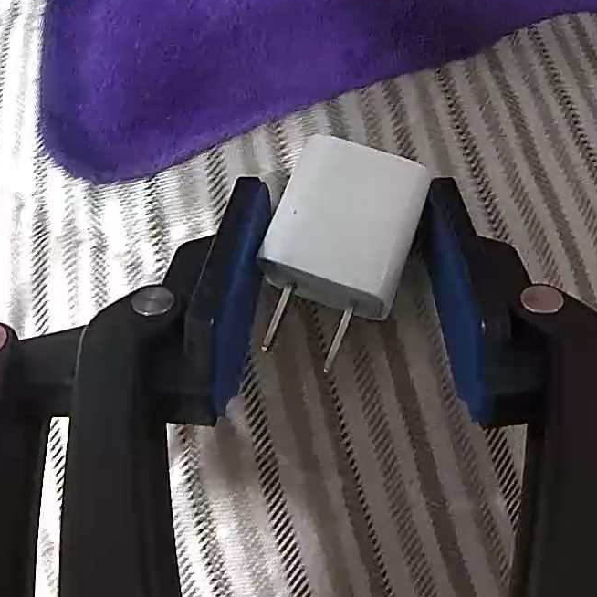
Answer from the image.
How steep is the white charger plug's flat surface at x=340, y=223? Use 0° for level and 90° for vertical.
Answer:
0 degrees.
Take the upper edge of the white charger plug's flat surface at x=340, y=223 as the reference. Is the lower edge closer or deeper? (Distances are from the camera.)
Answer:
Closer.
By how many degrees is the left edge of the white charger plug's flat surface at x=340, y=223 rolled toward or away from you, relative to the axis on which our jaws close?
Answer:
0 degrees.
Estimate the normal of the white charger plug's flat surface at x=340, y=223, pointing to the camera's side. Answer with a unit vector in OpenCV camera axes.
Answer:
x=-0.05, y=-0.17, z=-0.98
